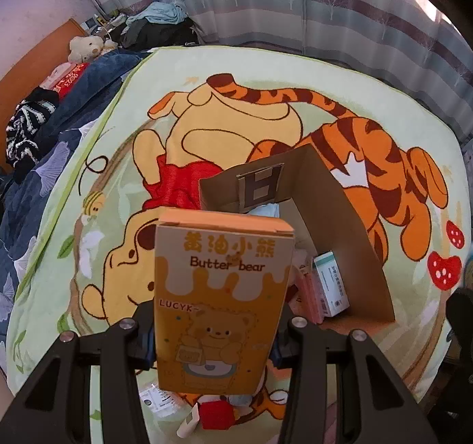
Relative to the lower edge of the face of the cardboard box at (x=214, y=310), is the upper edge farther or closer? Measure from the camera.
closer
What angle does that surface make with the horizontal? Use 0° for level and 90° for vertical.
26°
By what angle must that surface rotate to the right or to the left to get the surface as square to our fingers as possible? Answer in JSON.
{"turn": "right", "degrees": 2}
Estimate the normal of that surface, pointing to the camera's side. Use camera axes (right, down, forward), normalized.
x=0.08, y=0.10, z=-0.99
